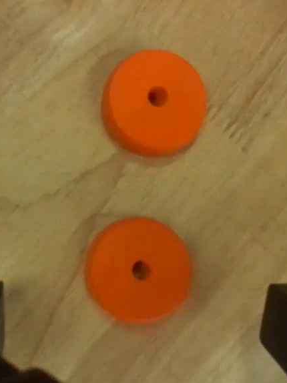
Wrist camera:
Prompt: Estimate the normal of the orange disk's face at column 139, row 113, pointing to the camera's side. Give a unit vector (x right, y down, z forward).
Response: x=0.30, y=-0.15, z=-0.94

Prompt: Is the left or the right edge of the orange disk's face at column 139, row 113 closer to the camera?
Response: left

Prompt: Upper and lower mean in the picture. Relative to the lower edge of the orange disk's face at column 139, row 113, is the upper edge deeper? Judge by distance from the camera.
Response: yes

